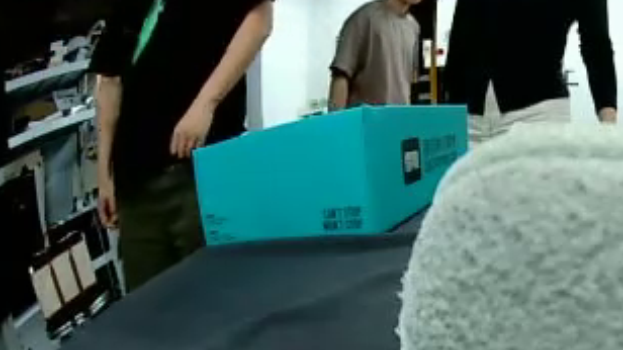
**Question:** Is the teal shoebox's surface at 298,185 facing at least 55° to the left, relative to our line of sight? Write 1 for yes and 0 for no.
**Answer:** 0

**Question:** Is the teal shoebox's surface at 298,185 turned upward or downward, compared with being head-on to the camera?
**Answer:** down

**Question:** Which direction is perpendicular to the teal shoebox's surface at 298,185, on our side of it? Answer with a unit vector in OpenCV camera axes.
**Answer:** [-0.60, 0.16, -0.78]

